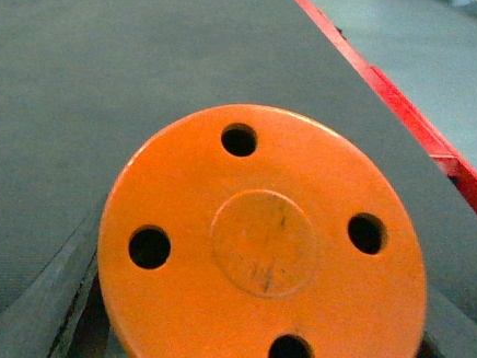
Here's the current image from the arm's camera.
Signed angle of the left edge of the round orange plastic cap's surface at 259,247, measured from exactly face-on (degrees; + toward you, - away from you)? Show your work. Normal (right, down, forward): x=0.14, y=-0.10, z=-0.99
Result: 11
